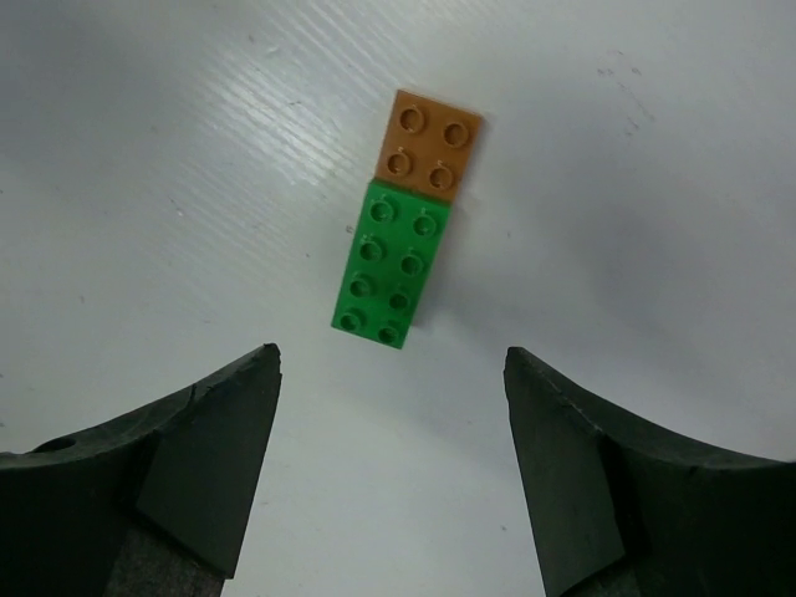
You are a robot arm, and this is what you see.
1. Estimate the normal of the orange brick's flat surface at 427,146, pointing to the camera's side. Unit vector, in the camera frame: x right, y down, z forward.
[-0.11, 0.40, -0.91]
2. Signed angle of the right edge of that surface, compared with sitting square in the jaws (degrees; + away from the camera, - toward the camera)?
-5
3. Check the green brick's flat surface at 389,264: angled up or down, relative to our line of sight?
down
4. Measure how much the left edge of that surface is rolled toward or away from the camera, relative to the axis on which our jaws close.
away from the camera by 6°
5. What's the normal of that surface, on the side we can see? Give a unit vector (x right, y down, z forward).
[-0.13, 0.41, -0.90]
